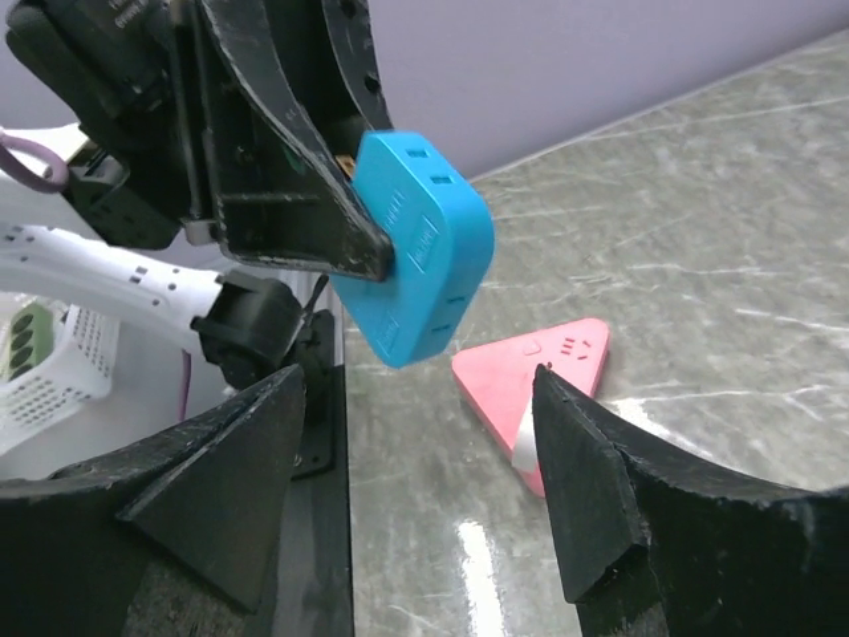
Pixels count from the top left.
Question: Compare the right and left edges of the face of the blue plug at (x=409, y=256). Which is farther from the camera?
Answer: the left edge

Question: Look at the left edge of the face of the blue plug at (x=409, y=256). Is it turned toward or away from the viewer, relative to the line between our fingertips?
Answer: away from the viewer

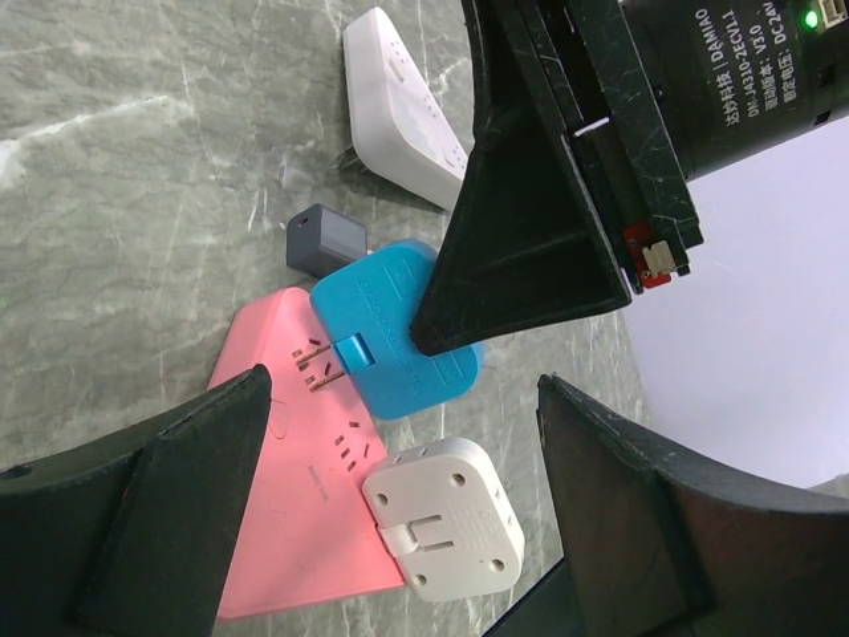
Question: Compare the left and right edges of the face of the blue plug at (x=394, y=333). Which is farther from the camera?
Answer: the left edge

